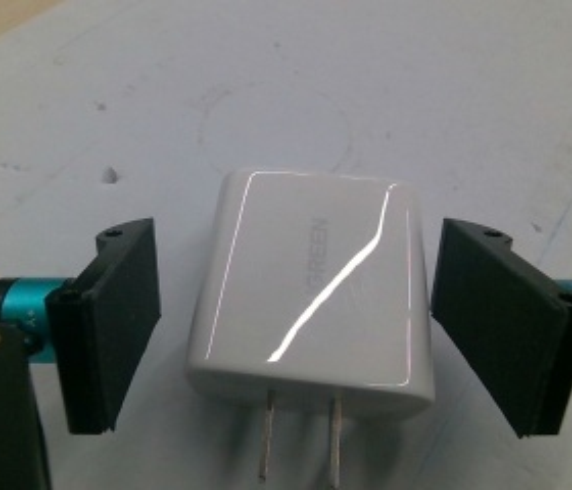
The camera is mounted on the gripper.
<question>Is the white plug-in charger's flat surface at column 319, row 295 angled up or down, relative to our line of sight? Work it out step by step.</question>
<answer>Normal (right, down, forward): (0.05, -0.50, -0.86)
Result: up</answer>
